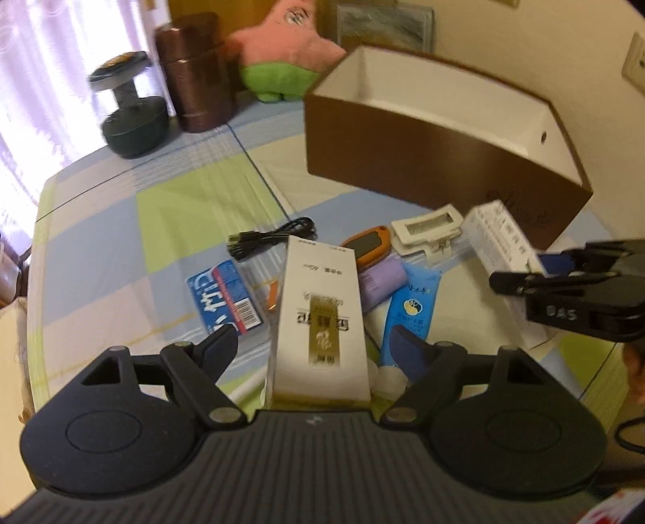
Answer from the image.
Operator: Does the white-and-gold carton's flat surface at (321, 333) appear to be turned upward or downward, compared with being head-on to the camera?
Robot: Upward.
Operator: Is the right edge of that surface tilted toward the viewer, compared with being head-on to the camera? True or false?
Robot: False.
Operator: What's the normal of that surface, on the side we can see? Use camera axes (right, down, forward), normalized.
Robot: [0.28, -0.70, -0.66]
